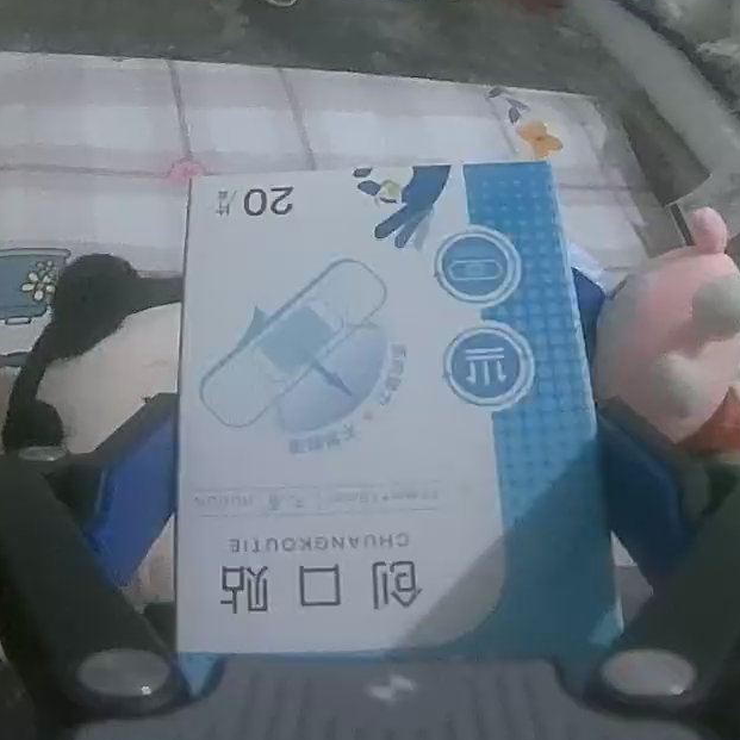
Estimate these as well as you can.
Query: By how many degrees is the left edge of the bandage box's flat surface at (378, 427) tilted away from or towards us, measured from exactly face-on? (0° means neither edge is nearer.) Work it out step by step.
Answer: Normal (right, down, forward): x=-0.04, y=-0.34, z=-0.94
Result: away from us by 2°
